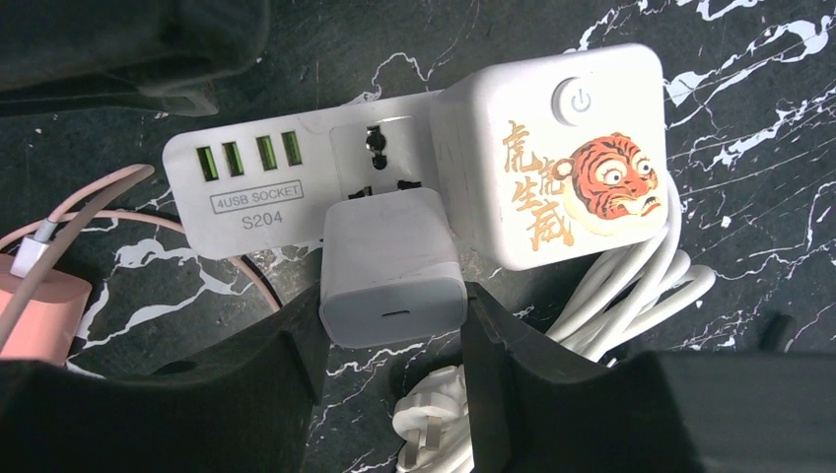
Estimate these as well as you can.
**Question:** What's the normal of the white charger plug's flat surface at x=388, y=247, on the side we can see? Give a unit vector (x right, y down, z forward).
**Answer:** (-0.09, -0.72, -0.69)

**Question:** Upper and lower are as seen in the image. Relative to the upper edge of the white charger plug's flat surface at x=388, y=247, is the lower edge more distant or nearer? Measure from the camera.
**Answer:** Nearer

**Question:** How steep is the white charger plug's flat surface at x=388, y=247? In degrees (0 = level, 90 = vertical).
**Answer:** 60°

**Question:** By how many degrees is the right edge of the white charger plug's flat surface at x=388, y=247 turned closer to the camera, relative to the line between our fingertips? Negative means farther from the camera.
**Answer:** 5

